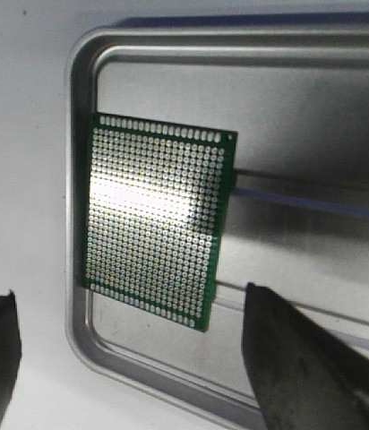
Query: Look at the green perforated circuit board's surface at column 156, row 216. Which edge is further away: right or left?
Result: Left
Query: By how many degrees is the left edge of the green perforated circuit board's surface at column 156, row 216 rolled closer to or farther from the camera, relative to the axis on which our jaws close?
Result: 30° farther
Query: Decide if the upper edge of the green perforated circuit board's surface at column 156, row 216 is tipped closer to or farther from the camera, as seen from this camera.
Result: Closer
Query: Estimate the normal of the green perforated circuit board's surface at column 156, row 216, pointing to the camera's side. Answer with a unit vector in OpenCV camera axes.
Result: (-0.38, 0.26, -0.89)
